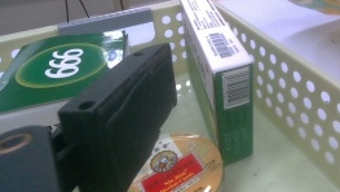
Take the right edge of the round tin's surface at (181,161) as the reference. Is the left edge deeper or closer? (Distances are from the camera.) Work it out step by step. Normal (right, down, forward): (-0.17, -0.73, -0.66)
Result: deeper
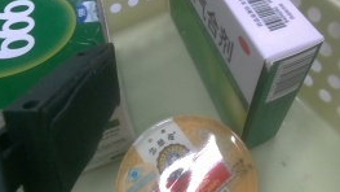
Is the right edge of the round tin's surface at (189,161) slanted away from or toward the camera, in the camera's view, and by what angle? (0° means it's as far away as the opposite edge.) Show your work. Normal (right, down, forward): (-0.07, -0.46, -0.89)
Result: toward by 1 deg
